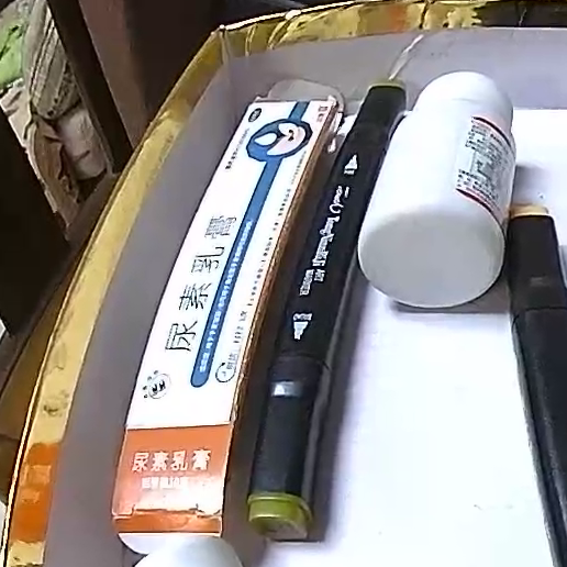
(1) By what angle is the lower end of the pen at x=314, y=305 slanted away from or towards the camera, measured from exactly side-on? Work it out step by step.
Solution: Ends: lower x=279, y=539; upper x=386, y=80
Axis, upper to lower (right, down, forward): (-0.21, 0.76, -0.61)
Result: 42 degrees towards
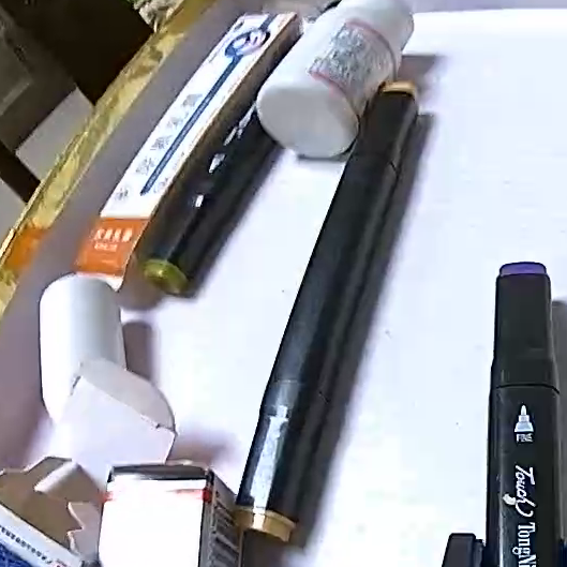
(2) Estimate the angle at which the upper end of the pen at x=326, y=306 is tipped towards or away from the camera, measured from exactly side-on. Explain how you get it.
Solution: Ends: upper x=407, y=83; lower x=263, y=535
Axis, lower to upper (right, down, forward): (0.30, -0.83, 0.47)
Result: 31 degrees away
